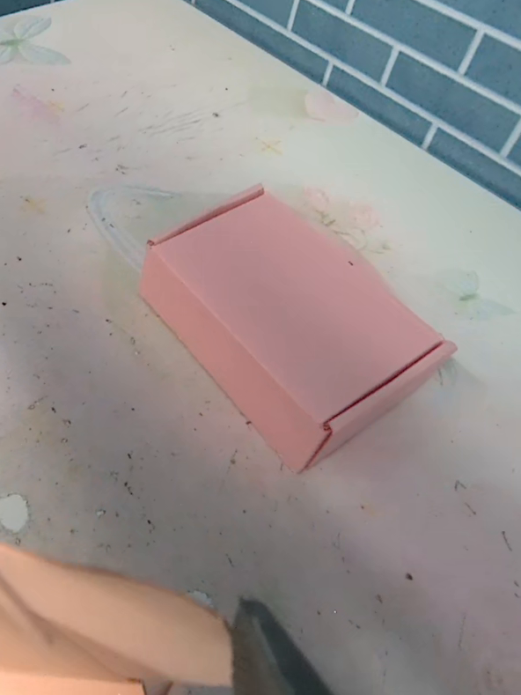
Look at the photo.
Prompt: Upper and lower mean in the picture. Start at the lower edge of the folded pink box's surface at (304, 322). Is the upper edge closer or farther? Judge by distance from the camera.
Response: farther

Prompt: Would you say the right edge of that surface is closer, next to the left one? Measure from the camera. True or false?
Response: false

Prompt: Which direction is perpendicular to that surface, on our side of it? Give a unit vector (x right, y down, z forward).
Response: x=0.25, y=-0.61, z=-0.75

